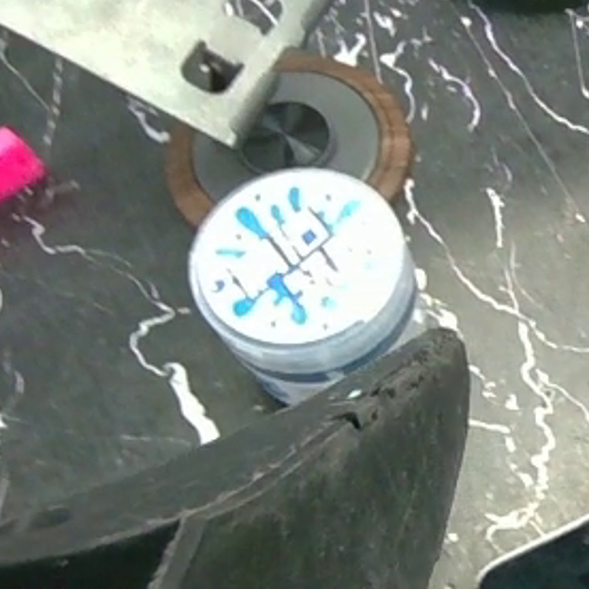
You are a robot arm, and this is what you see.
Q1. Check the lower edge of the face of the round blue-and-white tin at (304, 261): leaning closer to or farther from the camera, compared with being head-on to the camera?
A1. closer

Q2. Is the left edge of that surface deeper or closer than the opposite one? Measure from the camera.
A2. deeper

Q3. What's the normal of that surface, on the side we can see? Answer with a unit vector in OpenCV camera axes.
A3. [-0.22, -0.38, -0.90]

